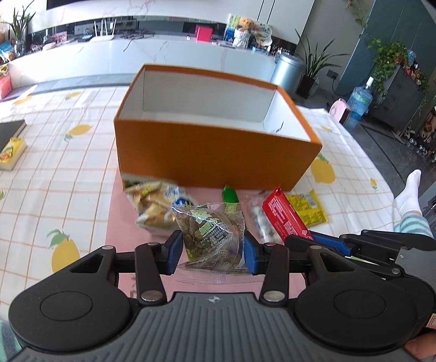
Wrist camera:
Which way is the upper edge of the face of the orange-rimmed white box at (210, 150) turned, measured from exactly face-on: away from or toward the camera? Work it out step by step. Normal (right, down, forward): x=0.11, y=0.76, z=-0.64
Result: toward
